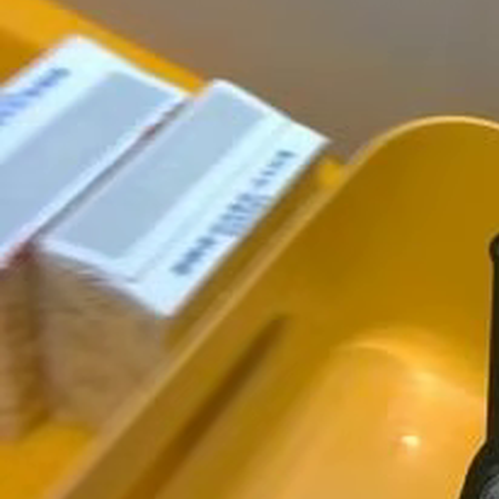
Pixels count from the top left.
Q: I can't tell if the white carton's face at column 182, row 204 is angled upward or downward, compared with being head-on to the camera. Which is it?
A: up
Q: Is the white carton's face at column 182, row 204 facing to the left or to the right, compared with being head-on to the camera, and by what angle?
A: 0 degrees
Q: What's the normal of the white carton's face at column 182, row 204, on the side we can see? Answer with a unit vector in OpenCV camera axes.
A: x=0.04, y=-0.47, z=-0.88
